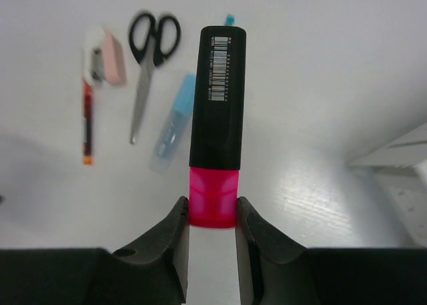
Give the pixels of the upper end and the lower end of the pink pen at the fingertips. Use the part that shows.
(224,26) and (209,227)
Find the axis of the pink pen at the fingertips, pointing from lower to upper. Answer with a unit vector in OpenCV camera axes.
(0.07, -0.99, 0.07)
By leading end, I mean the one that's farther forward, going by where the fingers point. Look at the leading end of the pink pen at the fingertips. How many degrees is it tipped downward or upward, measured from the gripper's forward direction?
40° up
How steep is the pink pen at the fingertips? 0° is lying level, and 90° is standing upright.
2°
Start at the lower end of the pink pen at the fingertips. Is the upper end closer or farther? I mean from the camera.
Farther
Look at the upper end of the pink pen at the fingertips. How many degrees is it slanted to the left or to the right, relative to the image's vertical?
4° right
